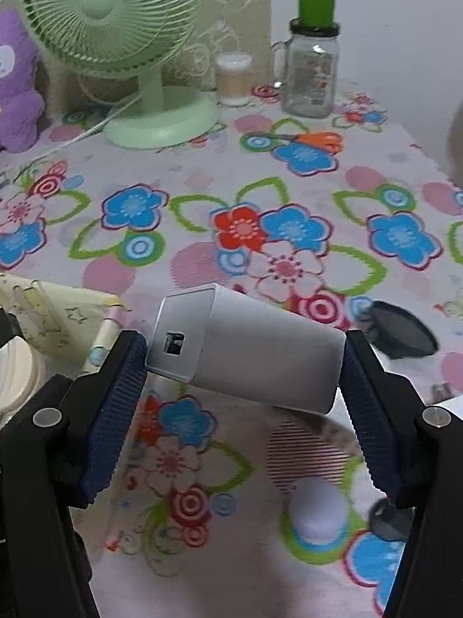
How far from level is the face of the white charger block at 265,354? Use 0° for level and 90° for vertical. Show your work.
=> Normal (right, down, forward): (0.45, 0.00, -0.89)
Up: (-0.03, -0.58, -0.81)
Result: 45°.
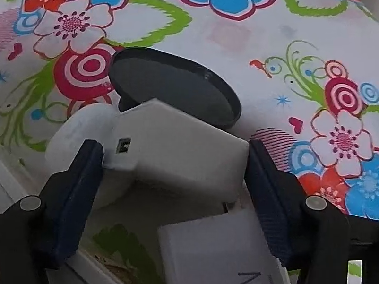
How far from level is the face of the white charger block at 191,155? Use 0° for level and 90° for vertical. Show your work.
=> Normal (right, down, forward): (0.51, -0.12, -0.85)
Up: (-0.03, -0.45, -0.89)
Result: 37°.
